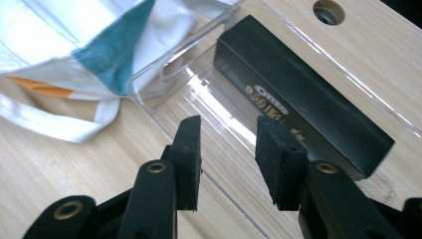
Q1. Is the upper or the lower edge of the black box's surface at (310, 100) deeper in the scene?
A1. The upper edge

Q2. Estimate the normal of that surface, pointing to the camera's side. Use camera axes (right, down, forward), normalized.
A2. x=0.05, y=-0.28, z=-0.96

